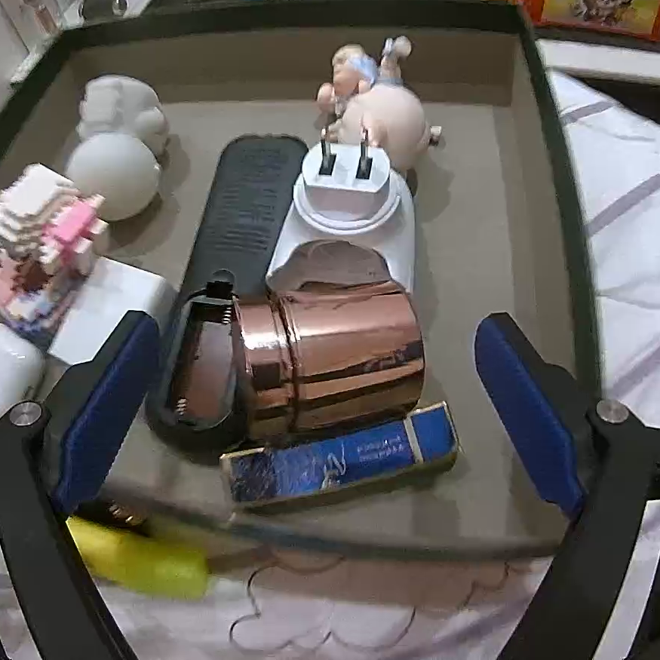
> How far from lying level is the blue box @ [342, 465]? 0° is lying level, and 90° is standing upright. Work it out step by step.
Ends: right [456, 432]; left [225, 488]
Axis, left to right (right, down, forward): [0.97, -0.24, 0.05]
Up: [-0.11, -0.32, -0.94]
Result: 4 deg
